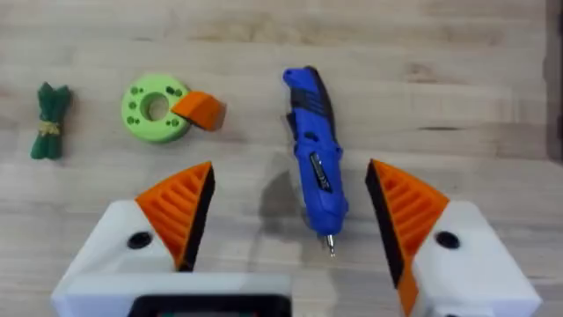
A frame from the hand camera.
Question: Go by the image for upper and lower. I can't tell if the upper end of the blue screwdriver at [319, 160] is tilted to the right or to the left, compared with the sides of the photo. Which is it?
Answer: Left

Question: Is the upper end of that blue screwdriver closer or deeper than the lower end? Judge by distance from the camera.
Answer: Deeper

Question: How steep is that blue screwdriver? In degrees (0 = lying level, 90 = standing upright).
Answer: 3 degrees

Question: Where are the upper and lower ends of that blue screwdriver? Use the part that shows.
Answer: [303, 66] and [335, 256]

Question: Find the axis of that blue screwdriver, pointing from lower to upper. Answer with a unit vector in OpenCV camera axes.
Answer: (-0.14, -0.98, 0.16)

